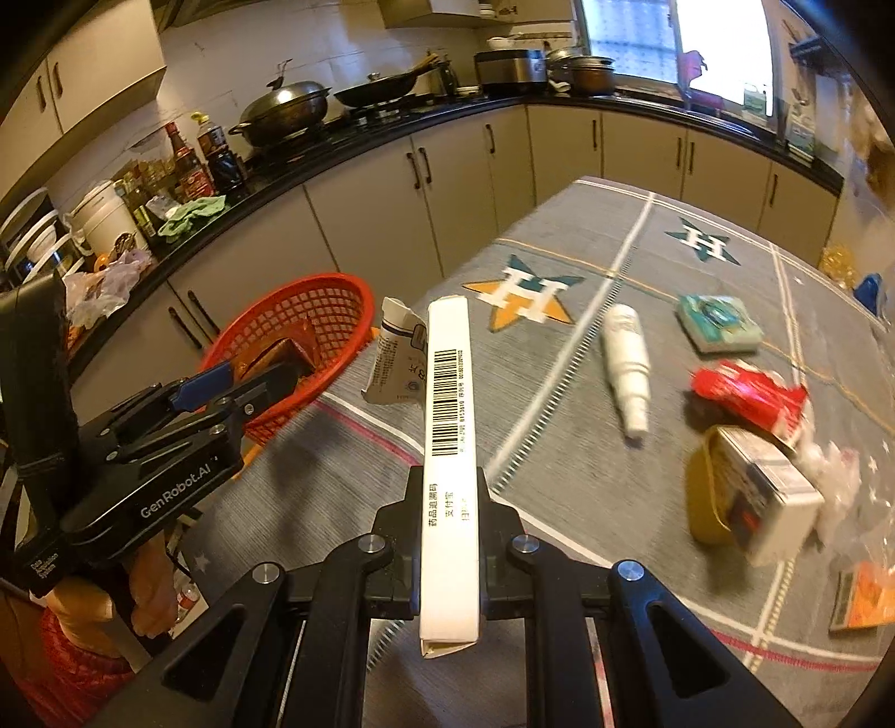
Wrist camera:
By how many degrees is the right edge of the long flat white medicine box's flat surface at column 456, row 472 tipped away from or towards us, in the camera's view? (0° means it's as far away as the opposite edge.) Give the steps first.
Normal (right, down, forward): (-0.11, -0.62, -0.78)
Result: 5° towards us

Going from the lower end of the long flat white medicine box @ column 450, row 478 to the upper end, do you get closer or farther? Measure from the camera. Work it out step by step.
Ends: upper column 448, row 295; lower column 451, row 658
Axis, lower to upper (right, down, forward): (-0.01, -0.78, 0.62)
Result: farther

